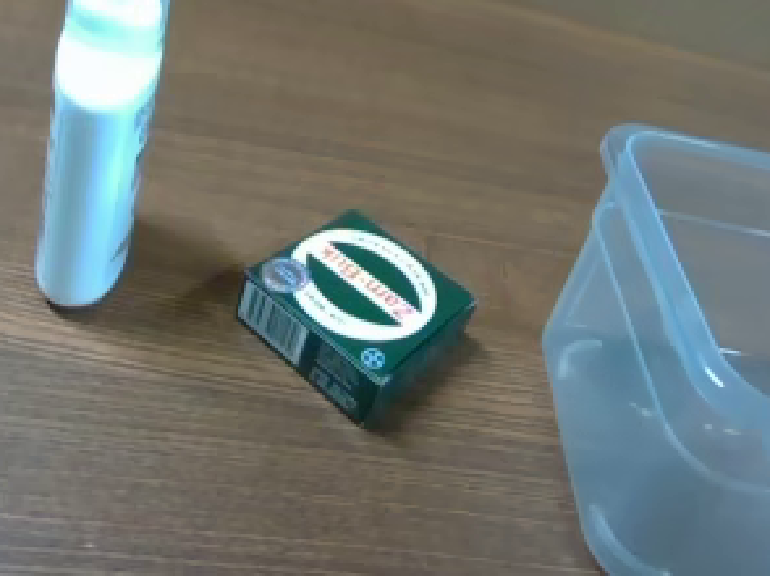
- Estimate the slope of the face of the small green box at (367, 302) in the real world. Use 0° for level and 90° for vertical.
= 1 deg
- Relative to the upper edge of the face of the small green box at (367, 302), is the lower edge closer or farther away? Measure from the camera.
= Closer
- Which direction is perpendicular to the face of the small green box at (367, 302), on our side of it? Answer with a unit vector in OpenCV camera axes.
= (0.26, -0.68, -0.69)
